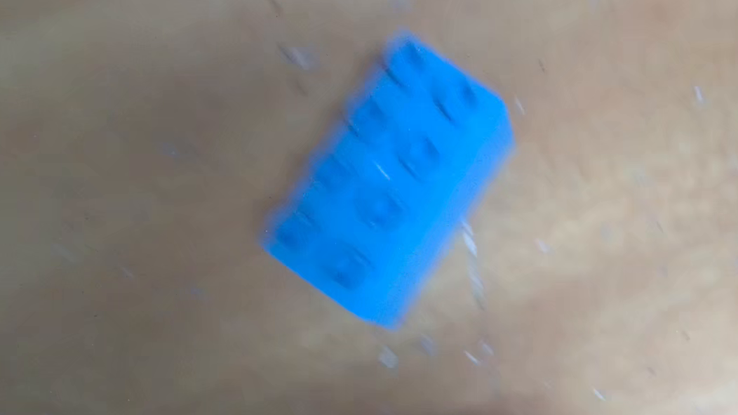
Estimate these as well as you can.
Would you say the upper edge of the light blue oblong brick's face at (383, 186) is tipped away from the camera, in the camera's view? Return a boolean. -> True
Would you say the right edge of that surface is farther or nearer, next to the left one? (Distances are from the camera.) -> Nearer
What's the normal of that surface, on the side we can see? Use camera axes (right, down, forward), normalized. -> [-0.35, -0.30, -0.89]
